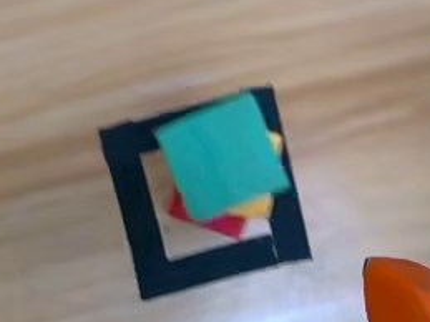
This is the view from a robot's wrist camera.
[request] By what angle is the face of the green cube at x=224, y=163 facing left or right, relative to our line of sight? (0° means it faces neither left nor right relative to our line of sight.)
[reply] Left by 11 degrees
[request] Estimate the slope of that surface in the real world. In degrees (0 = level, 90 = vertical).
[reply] 15 degrees
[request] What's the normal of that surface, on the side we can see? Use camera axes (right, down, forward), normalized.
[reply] [-0.20, -0.07, -0.98]
